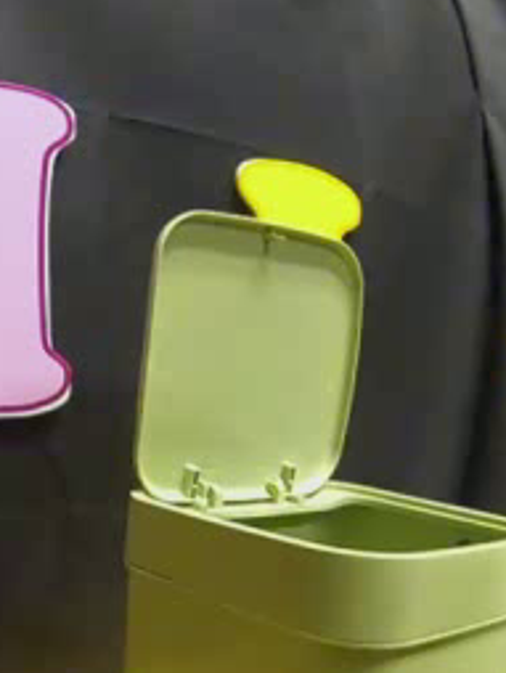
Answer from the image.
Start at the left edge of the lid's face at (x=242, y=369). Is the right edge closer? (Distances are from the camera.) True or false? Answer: false
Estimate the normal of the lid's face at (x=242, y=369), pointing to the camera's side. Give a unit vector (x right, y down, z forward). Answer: (0.70, 0.08, -0.71)
